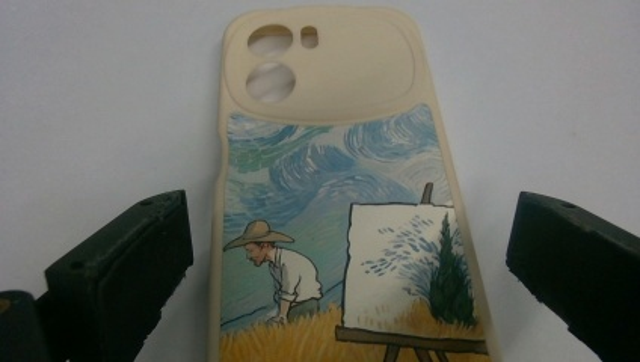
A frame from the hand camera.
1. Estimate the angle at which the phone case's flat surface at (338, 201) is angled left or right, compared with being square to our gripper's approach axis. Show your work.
Normal (right, down, forward): [0.01, -0.39, -0.92]
Fingers: [0.00, -0.30, 0.95]
Result: right by 1 deg
